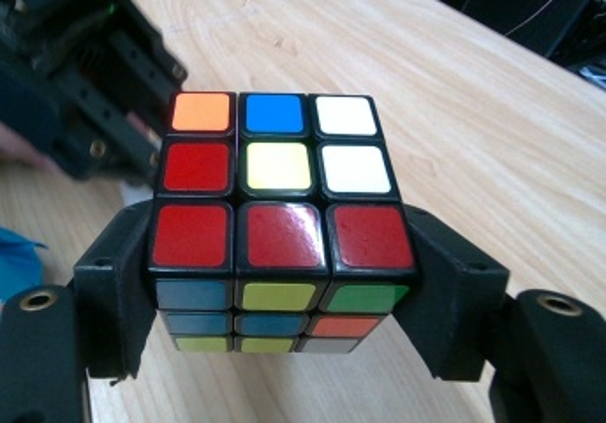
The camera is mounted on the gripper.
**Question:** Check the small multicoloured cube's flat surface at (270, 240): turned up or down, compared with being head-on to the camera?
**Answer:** up

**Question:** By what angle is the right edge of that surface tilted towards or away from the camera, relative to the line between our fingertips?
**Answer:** 0 degrees

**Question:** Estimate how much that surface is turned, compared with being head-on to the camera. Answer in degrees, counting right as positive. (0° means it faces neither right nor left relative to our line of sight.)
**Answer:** 6

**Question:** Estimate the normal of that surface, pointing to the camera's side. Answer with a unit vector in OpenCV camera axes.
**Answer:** [0.16, -0.52, -0.84]

